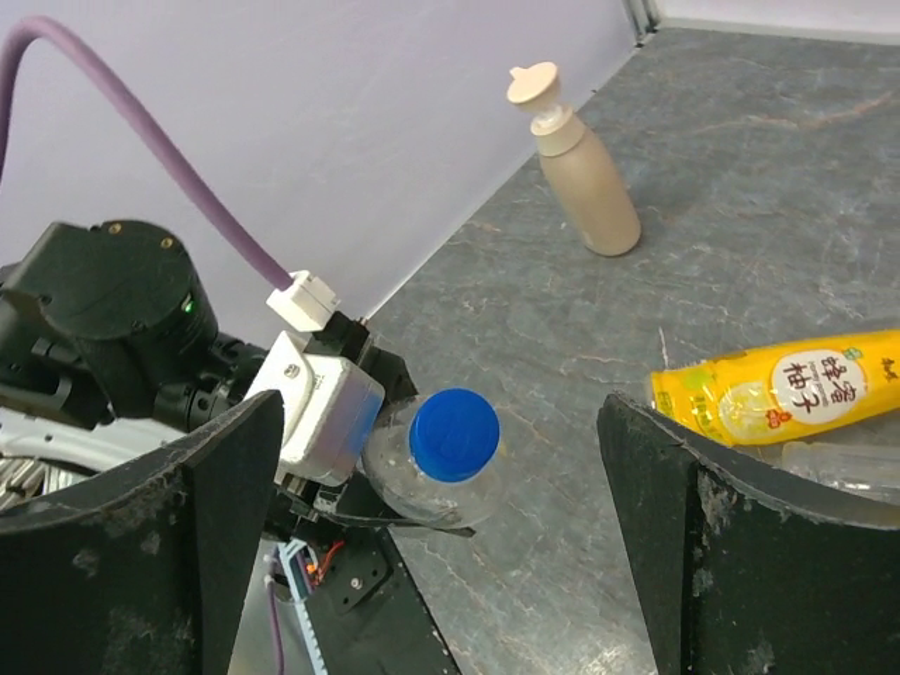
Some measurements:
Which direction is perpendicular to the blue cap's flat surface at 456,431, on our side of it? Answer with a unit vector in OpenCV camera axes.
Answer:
(-0.01, -0.31, -0.95)
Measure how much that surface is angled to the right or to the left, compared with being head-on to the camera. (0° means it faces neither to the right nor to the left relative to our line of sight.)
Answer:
0 degrees
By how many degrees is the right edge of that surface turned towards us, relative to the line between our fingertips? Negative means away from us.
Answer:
1
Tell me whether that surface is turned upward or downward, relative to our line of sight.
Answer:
Up
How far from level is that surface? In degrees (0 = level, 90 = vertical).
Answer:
37 degrees
